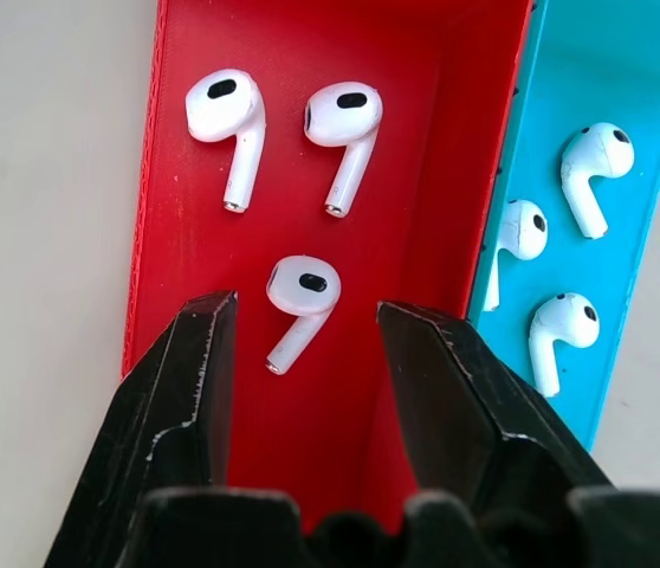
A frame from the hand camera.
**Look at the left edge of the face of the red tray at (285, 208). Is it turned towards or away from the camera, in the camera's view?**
Towards.

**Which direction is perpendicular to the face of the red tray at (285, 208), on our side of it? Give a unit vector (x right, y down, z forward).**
[0.26, 0.17, -0.95]

